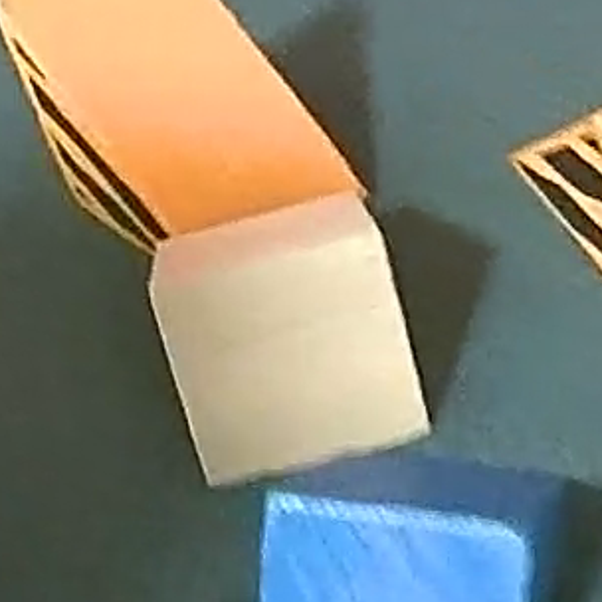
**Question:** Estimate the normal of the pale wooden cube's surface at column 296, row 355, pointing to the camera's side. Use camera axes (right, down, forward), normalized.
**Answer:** x=0.07, y=0.21, z=-0.98

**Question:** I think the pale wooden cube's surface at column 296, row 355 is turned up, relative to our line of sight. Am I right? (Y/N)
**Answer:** N

